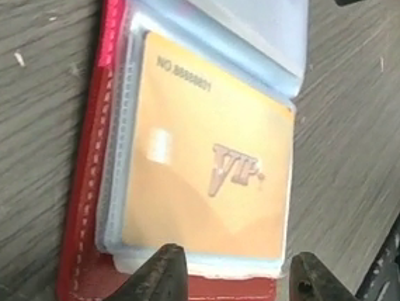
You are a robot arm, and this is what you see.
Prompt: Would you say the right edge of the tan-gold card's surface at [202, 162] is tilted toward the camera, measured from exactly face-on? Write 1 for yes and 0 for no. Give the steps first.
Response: Normal (right, down, forward): (0.81, 0.00, -0.58)
Result: 0

